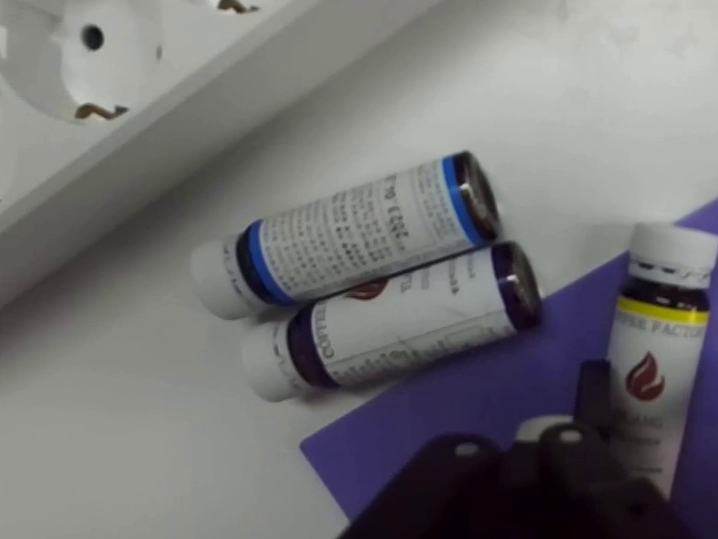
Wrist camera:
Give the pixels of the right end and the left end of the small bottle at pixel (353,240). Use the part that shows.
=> (492,191) and (197,293)
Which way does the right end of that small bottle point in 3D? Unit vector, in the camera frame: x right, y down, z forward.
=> x=0.87, y=-0.32, z=-0.39
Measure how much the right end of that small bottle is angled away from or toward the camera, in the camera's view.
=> 23° toward the camera
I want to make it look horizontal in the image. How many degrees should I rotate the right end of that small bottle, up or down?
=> turn it 19° down
